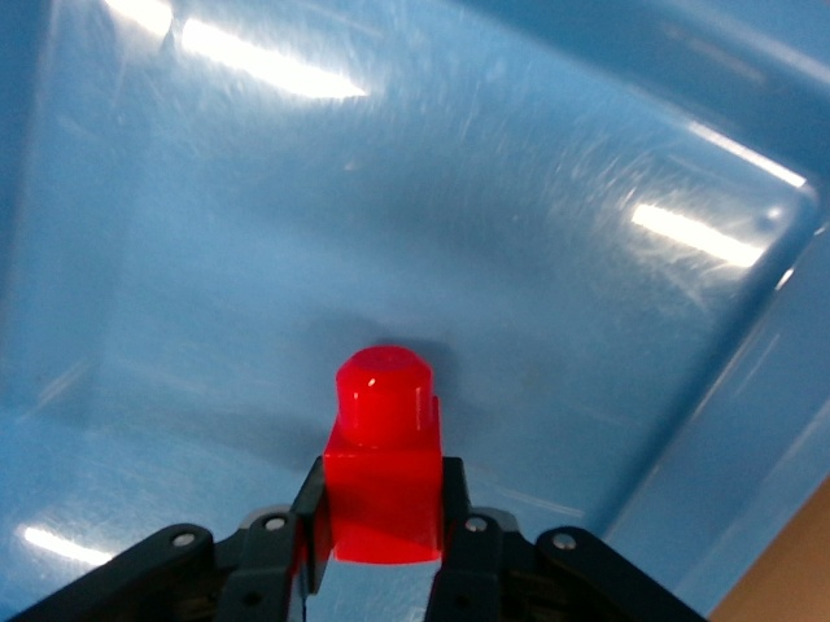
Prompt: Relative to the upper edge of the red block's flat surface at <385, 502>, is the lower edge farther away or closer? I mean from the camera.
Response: Farther away

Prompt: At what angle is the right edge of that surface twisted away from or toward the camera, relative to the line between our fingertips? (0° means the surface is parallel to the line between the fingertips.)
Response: Toward by 2 deg

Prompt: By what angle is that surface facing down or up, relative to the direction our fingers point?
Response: Down by 8 deg

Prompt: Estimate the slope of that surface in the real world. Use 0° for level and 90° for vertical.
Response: 8 deg

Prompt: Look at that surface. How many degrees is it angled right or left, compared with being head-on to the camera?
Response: Left by 6 deg

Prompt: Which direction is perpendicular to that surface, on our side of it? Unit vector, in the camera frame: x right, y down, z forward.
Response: [-0.04, 0.22, -0.97]

